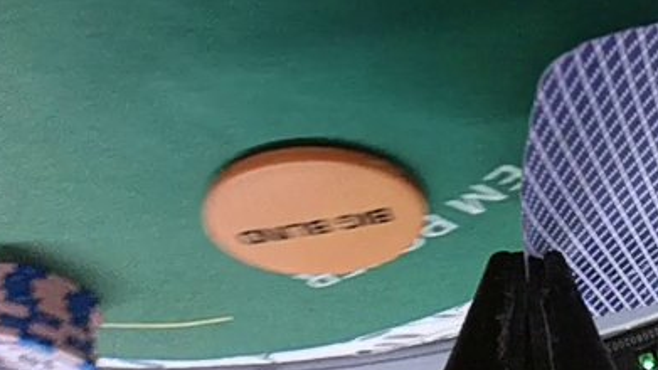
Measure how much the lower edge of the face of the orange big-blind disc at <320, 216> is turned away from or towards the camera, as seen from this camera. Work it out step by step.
Normal (right, down, forward): (0.03, 0.81, -0.58)
Result: Away by 58°.
